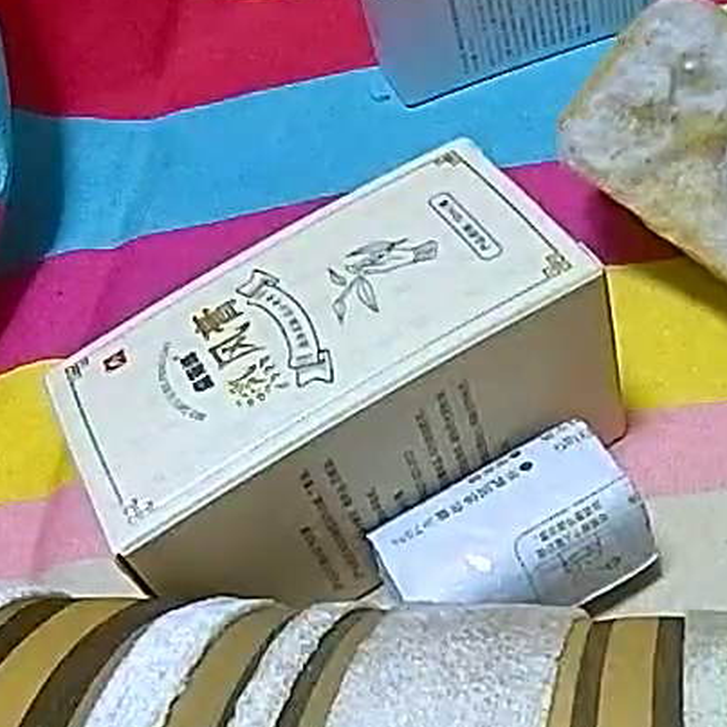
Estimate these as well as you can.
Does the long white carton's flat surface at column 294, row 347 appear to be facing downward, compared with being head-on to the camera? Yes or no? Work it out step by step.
Normal (right, down, forward): x=-0.25, y=-0.63, z=-0.73
Result: No.
